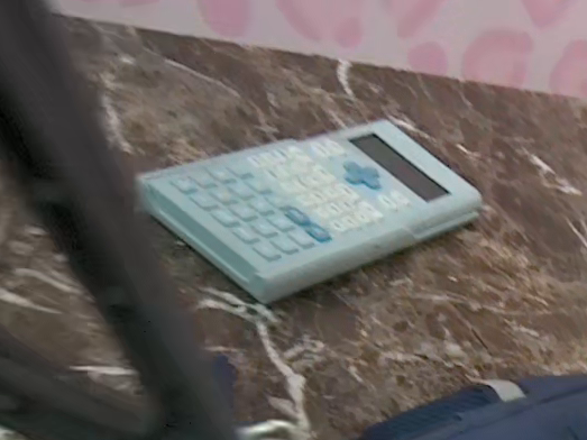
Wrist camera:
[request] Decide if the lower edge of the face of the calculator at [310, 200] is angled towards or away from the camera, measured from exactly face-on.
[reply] Towards.
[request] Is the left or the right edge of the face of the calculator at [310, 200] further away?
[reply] Right.
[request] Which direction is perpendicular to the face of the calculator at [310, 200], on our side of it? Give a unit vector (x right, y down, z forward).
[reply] x=0.09, y=-0.85, z=-0.52
